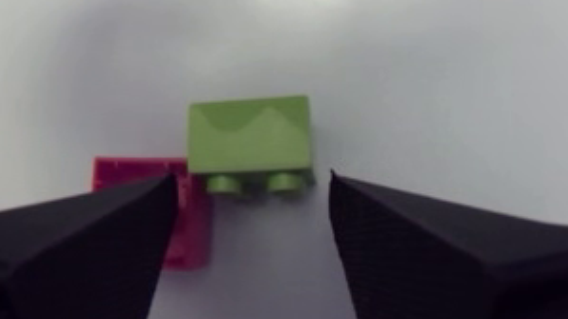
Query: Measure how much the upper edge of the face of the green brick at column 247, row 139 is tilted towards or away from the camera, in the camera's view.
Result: Away by 12°
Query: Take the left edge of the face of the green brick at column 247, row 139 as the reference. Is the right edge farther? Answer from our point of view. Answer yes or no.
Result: No
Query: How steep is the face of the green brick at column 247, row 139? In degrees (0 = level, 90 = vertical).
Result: 1°
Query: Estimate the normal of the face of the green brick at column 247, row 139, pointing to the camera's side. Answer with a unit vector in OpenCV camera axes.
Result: (-0.13, -0.15, -0.98)
